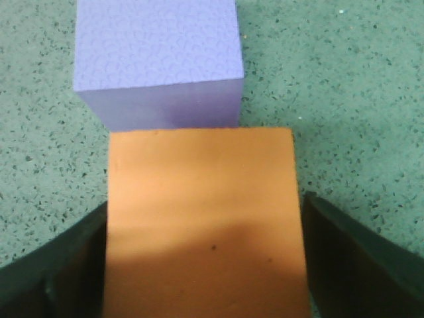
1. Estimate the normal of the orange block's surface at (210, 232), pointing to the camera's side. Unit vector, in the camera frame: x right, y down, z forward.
[0.04, -0.24, -0.97]
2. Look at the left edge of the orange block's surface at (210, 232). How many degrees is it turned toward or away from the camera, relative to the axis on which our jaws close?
0 degrees
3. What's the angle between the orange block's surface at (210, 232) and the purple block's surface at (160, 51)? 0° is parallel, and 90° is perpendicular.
5 degrees
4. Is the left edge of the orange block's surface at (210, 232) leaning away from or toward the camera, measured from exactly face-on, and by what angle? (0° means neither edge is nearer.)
2 degrees toward
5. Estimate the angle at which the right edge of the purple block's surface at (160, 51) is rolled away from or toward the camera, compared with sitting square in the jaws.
5 degrees toward
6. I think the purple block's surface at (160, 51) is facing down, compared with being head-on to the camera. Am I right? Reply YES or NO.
NO
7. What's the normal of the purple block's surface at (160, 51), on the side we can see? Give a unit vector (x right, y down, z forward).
[-0.05, -0.27, -0.96]
